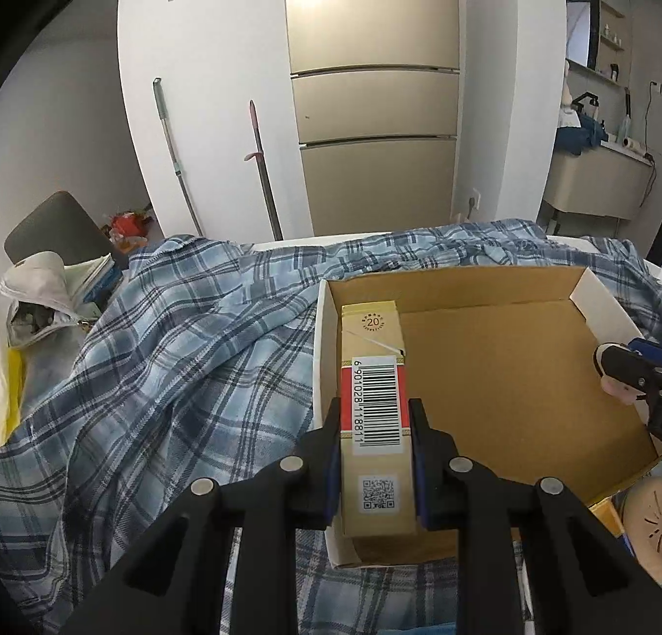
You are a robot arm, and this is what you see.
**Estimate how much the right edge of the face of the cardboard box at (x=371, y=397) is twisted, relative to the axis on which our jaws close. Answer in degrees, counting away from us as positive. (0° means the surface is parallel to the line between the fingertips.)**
-5

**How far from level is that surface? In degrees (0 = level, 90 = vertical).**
6°

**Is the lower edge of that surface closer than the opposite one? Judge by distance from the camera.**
yep

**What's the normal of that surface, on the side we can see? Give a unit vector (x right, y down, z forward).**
(-0.19, -0.62, -0.76)

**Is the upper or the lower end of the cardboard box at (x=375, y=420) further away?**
the upper end

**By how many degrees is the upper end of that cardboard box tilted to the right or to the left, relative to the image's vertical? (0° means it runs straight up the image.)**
3° to the left

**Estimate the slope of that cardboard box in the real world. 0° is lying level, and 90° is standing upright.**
6°

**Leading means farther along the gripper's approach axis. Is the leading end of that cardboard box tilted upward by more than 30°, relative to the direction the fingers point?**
yep

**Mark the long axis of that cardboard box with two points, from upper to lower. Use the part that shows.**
(x=369, y=302) and (x=381, y=536)

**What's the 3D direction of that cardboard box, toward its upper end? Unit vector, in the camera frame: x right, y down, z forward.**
(0.04, -0.79, 0.61)

